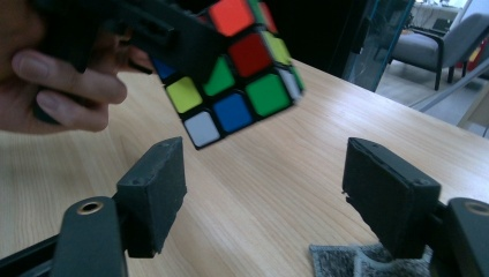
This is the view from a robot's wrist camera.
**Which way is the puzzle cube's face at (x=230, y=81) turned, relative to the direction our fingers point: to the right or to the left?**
To the left

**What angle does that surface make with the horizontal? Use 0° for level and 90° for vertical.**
76 deg

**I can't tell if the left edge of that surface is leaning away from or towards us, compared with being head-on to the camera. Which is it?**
Away from us

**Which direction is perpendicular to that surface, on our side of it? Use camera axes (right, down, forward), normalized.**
(-0.27, 0.27, -0.92)

